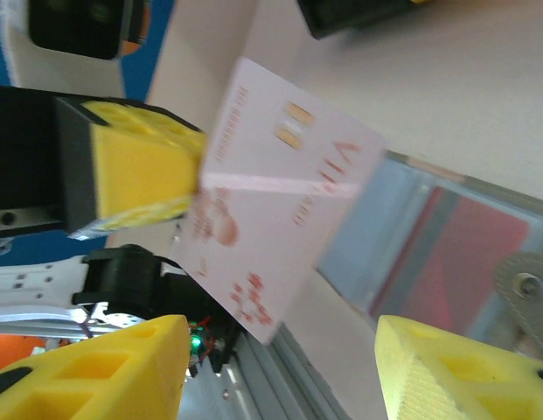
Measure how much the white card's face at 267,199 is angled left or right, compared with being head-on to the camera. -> left by 39 degrees
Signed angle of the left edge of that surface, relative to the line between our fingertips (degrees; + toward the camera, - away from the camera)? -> -36
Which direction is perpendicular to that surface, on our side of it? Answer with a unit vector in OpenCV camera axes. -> (-0.61, 0.12, -0.78)
